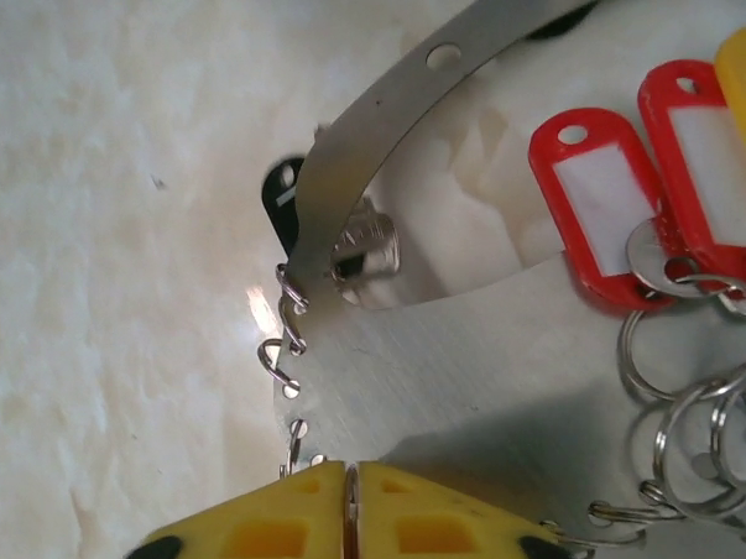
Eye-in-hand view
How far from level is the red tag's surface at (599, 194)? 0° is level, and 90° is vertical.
11 deg.

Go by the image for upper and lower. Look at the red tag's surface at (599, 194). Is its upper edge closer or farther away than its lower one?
Farther away.

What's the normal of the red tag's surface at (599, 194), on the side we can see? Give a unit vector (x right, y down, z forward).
(-0.29, -0.31, -0.90)

